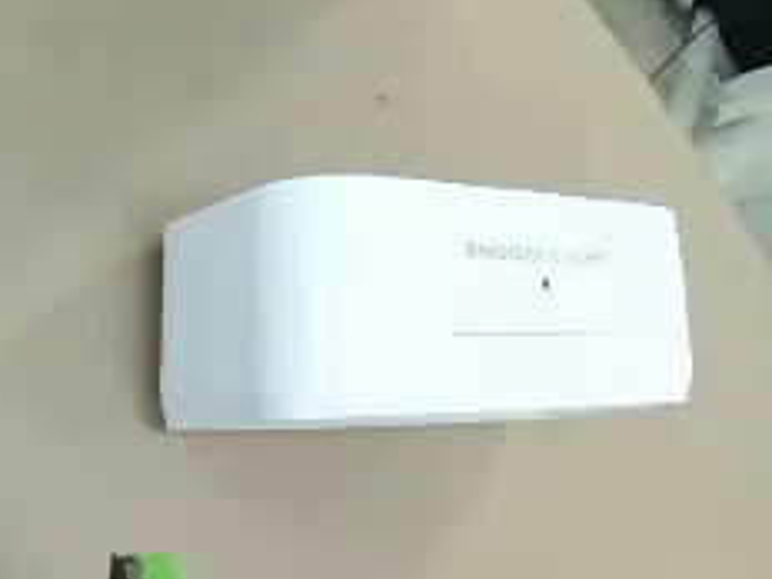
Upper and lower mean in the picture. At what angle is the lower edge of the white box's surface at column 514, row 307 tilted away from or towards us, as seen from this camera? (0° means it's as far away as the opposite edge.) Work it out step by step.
Normal (right, down, forward): [0.63, -0.10, -0.77]
Result: Towards us by 7 deg.
